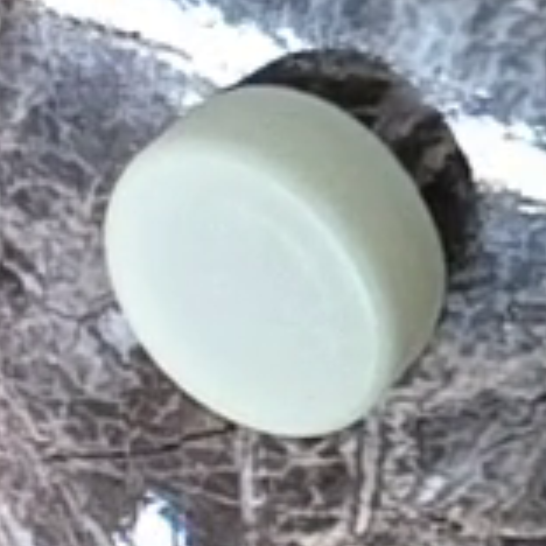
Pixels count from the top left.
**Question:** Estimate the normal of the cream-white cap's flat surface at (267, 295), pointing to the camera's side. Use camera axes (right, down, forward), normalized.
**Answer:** x=-0.49, y=0.43, z=-0.76

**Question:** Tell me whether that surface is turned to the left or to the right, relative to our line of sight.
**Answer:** Left

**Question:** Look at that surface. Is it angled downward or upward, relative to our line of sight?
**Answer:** Down

